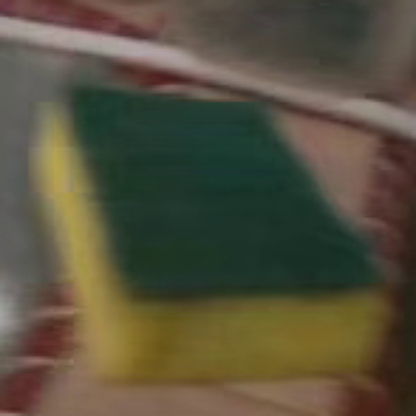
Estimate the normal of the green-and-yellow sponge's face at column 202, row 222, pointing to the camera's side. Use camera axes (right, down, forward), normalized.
[0.17, -0.81, -0.56]
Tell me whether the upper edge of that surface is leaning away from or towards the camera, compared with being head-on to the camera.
Away
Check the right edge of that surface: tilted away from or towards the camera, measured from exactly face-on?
Away
